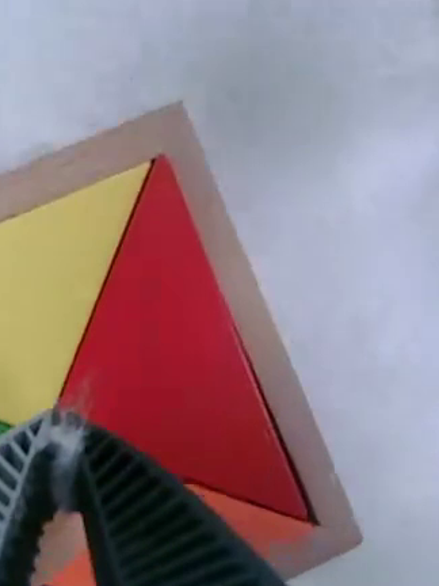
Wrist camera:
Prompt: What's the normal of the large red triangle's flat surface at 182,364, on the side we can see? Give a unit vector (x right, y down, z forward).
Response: x=0.33, y=-0.01, z=-0.94

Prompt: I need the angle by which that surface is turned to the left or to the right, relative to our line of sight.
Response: right by 16 degrees

